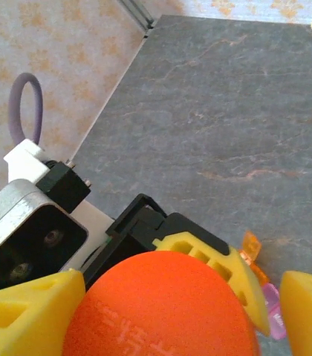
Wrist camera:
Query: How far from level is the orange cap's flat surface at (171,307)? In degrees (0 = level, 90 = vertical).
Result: 32°
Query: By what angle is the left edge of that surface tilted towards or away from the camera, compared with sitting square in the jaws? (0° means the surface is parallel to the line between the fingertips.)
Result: 5° away
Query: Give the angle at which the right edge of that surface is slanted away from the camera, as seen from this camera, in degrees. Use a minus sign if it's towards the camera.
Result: -7
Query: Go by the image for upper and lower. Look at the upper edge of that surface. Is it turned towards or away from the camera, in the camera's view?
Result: away
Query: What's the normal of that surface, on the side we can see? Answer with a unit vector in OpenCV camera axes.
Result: [-0.15, -0.65, -0.74]
